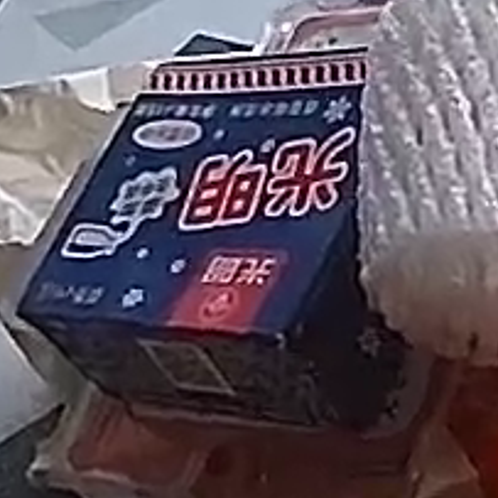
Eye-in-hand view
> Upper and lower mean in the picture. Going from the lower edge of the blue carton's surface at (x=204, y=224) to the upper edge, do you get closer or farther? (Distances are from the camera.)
farther
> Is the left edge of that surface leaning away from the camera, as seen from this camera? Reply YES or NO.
YES
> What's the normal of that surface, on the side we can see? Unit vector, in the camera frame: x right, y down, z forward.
[-0.48, -0.61, -0.63]
